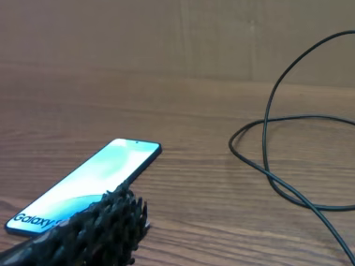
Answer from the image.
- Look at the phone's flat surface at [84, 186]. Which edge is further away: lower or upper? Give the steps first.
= Normal (right, down, forward): [-0.17, -0.84, -0.51]
Result: Upper
